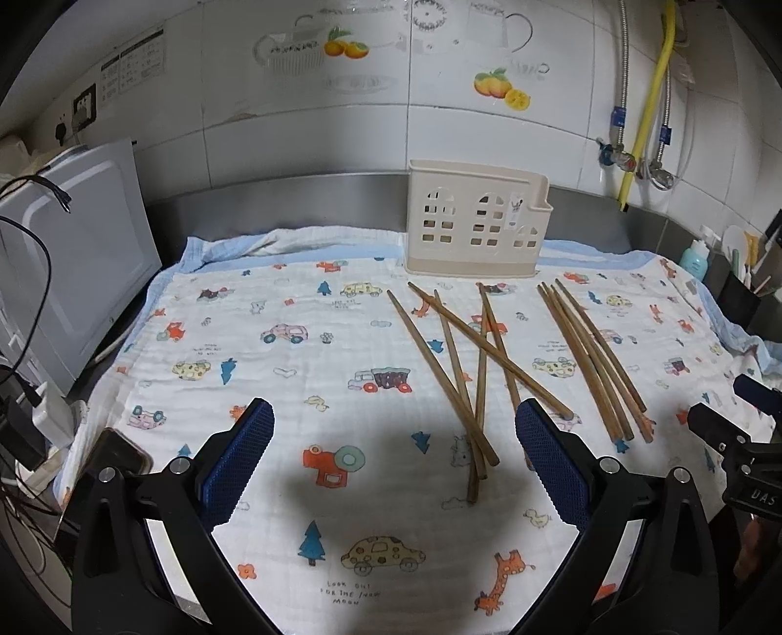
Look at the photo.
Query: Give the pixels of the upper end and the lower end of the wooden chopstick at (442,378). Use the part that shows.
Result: (388,290) and (495,465)
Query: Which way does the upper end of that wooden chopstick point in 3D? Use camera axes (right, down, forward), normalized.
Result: [-0.35, -0.62, 0.71]
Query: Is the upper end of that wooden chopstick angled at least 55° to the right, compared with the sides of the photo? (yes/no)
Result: No.
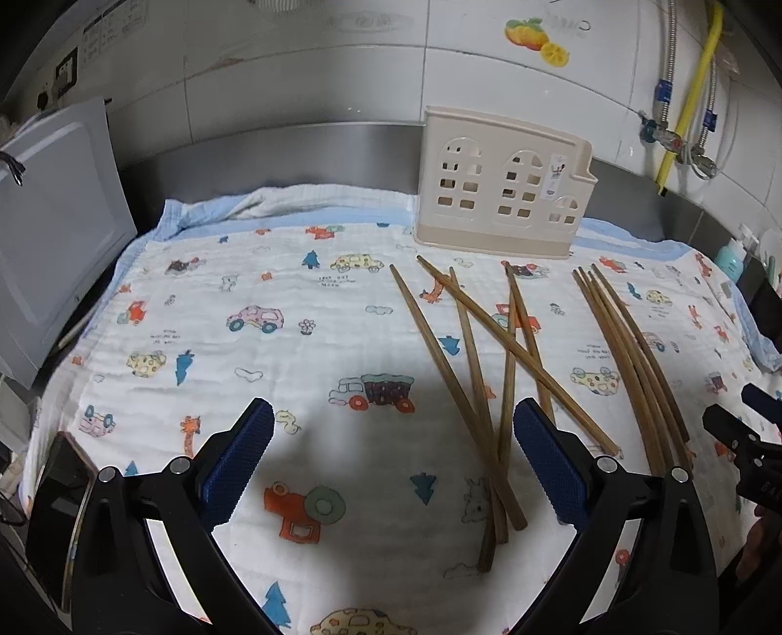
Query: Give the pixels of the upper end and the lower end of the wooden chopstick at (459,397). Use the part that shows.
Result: (391,265) and (522,528)
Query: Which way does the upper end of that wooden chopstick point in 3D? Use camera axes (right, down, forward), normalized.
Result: [-0.31, -0.70, 0.64]
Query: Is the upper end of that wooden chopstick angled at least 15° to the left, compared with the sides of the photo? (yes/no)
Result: Yes.
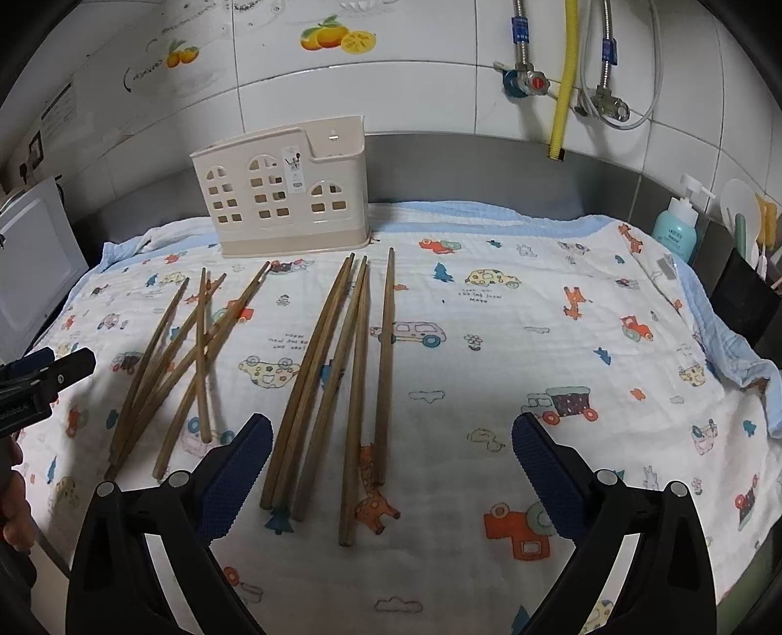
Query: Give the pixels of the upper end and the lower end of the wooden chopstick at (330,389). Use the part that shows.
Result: (369,257) and (299,521)
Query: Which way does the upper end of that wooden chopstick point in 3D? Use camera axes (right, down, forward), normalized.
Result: [0.11, -0.69, 0.72]
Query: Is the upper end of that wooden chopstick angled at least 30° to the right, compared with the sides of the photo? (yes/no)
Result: No.
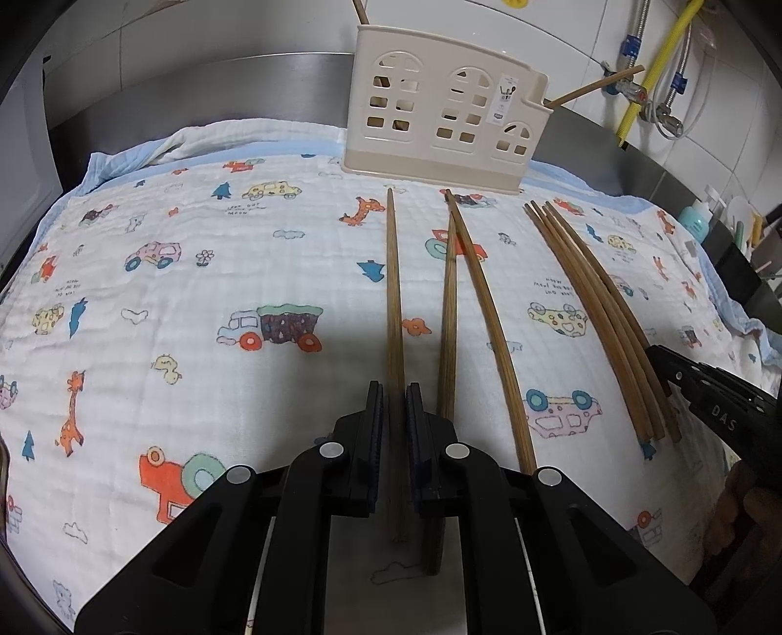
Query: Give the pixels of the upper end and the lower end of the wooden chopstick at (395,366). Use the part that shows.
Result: (390,188) and (400,541)
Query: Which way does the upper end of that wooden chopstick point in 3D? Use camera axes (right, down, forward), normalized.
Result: [-0.02, -0.79, 0.61]
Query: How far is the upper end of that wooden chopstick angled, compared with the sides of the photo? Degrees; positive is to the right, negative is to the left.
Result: -2
